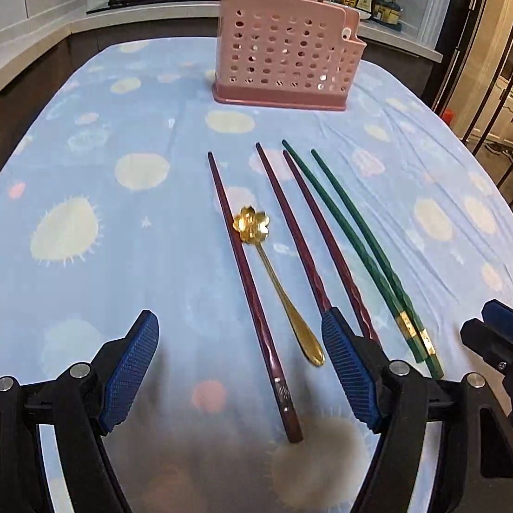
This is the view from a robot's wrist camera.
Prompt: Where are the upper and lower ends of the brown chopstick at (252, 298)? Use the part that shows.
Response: (208, 152) and (297, 442)

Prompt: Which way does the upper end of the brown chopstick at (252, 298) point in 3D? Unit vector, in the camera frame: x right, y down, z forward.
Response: [-0.28, -0.83, 0.49]

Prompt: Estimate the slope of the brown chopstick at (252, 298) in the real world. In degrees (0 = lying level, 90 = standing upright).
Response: 0°

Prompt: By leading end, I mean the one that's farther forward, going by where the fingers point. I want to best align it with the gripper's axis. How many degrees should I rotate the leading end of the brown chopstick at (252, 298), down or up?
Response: turn it 39° down

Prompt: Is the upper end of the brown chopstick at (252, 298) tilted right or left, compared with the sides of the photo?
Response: left

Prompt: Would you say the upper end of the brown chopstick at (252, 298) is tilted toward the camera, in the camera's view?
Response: no

